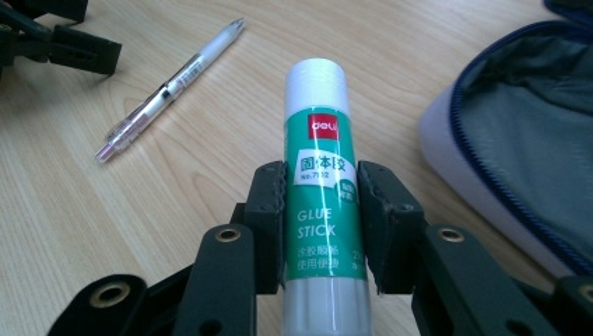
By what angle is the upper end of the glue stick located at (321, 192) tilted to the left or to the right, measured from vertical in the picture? Left by 3 degrees
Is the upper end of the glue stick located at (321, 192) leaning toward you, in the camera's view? No
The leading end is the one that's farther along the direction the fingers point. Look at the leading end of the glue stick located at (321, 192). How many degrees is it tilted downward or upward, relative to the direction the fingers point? Up by 42 degrees
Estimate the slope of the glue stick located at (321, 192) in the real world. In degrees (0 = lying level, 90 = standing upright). 4 degrees
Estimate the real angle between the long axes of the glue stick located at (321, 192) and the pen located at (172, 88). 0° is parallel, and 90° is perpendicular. 29 degrees
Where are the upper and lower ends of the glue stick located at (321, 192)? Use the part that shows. (313, 59) and (329, 335)
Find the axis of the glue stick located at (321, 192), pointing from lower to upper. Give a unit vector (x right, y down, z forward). [-0.01, -0.87, 0.49]
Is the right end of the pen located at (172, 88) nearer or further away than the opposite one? Further away
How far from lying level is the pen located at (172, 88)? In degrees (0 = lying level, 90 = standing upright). 0 degrees
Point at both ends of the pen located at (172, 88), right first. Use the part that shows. (244, 20) and (96, 160)
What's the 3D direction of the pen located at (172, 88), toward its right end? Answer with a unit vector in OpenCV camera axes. [0.48, -0.75, 0.45]
